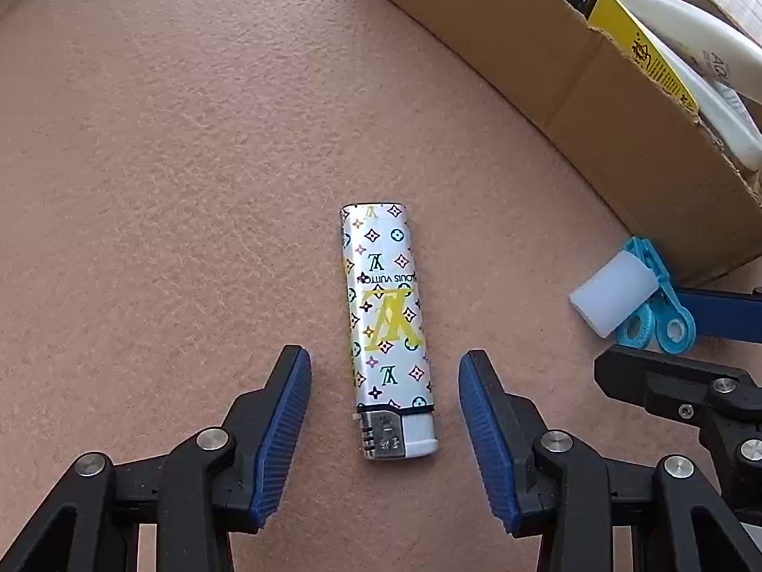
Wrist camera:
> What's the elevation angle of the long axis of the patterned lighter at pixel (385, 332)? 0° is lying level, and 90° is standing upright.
1 deg
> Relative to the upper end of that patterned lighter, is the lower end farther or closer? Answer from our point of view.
Closer
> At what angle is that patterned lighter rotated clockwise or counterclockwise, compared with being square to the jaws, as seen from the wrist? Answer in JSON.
{"direction": "counterclockwise", "degrees": 7}
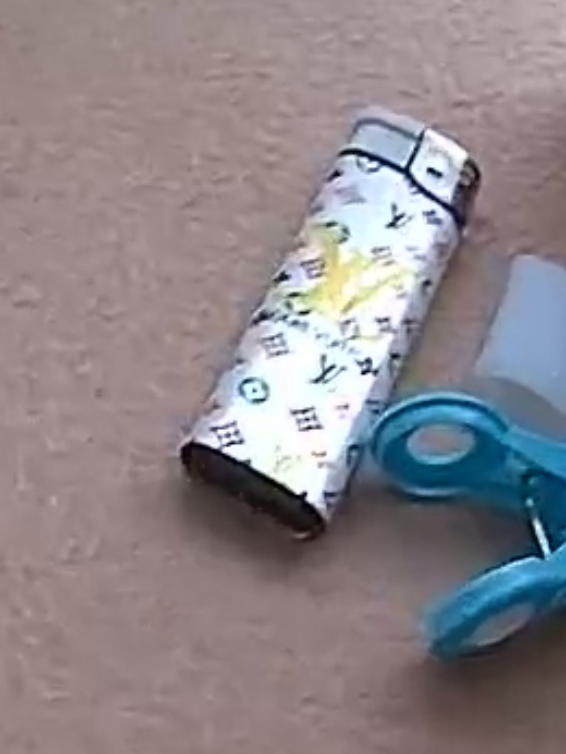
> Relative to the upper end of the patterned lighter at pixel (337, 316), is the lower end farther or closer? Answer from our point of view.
Closer
